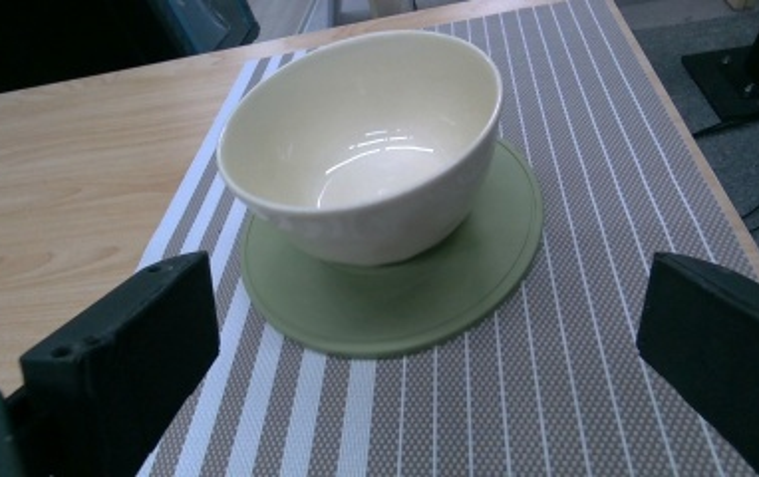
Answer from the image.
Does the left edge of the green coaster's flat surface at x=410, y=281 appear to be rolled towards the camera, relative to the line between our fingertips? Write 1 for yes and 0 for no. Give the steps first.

Normal (right, down, forward): (-0.23, -0.61, -0.76)
Line between the fingertips: (1.00, 0.01, -0.02)
Result: 0

